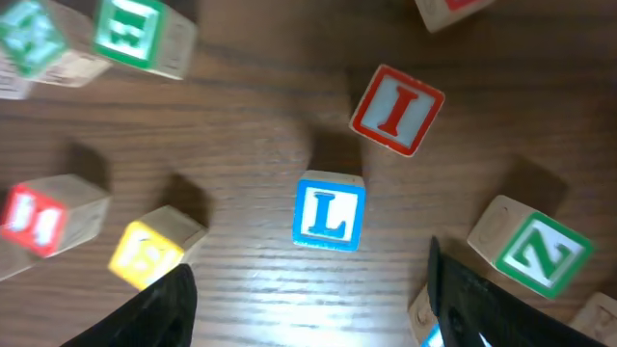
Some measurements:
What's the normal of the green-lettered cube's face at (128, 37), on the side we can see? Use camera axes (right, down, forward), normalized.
[-0.11, 0.16, -0.98]
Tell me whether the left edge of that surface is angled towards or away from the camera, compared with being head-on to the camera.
Away from the camera.
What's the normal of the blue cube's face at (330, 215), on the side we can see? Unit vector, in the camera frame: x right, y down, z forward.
[-0.13, 0.15, -0.98]
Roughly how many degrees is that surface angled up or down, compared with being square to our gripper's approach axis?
16° up.
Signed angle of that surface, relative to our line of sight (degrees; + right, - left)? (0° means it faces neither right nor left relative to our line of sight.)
-4
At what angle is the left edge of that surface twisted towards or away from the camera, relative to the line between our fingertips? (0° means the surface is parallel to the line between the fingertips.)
8° away from the camera.
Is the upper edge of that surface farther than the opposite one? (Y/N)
N
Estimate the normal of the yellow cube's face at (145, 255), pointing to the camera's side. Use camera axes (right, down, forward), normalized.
[-0.12, 0.15, -0.98]
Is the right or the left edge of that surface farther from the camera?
The left edge.
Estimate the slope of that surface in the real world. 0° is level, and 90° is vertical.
1°.
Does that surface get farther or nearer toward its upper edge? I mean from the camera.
Nearer.
